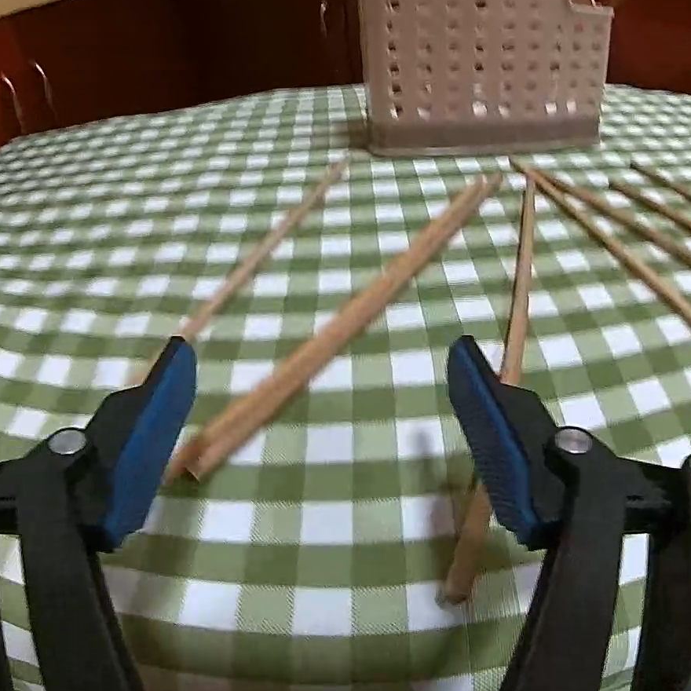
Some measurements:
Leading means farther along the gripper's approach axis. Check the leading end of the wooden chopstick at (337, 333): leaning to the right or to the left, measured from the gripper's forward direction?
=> Right
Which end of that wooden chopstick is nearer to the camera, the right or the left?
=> Left
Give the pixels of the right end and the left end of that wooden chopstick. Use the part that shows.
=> (498, 172) and (169, 483)
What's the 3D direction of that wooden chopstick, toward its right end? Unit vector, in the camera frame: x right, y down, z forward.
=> (0.59, -0.59, 0.56)
